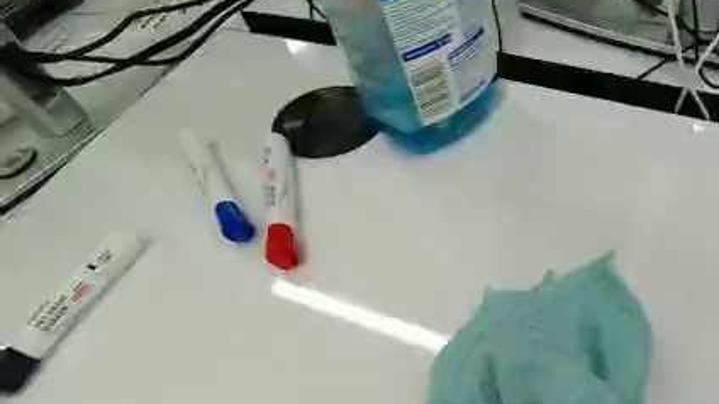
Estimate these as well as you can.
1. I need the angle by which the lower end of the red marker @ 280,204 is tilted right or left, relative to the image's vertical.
right by 2 deg
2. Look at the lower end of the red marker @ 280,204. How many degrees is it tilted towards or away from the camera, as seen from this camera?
towards by 49 deg
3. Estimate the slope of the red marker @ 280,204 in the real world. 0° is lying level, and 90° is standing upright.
1 deg
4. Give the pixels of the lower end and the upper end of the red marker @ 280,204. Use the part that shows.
283,269 and 277,133
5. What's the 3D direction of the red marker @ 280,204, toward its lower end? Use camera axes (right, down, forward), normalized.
(0.05, 0.65, -0.76)
